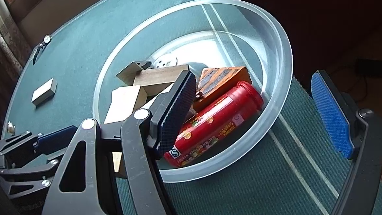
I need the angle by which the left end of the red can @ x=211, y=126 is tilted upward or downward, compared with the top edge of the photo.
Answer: 39 degrees downward
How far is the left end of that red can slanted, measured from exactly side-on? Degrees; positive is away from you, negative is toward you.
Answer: 3
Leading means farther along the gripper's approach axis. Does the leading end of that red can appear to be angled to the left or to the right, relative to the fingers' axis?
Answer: To the right
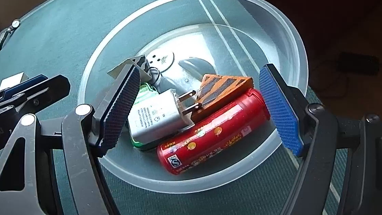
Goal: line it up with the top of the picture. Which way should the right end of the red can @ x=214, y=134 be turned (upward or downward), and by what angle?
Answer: Turn it 32 degrees downward
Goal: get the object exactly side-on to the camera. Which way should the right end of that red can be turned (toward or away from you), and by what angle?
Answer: 0 degrees
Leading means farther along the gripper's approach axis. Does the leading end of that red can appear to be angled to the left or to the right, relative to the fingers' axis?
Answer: To the right
